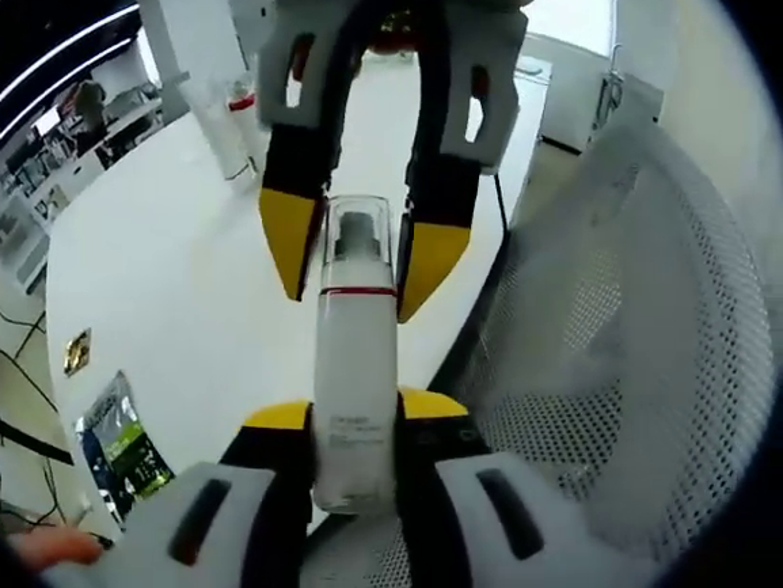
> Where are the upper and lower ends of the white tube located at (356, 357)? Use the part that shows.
(361, 197) and (350, 513)
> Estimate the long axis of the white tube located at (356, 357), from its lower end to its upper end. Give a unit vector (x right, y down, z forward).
[-0.02, -0.94, 0.33]
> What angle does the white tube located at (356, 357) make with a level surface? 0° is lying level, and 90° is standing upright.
15 degrees
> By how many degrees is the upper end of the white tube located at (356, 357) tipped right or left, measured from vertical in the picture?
2 degrees right
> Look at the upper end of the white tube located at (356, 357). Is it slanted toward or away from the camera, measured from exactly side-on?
away
